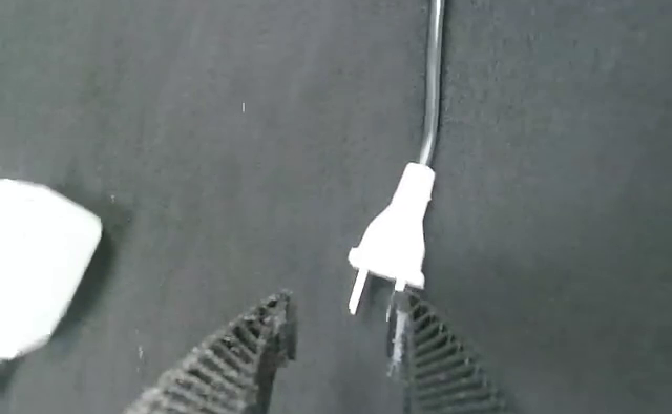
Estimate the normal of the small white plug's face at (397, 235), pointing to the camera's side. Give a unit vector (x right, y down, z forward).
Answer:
[0.04, -0.09, -0.99]
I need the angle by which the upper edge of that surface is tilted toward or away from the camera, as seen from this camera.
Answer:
2° away
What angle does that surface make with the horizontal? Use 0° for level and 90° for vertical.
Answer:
7°
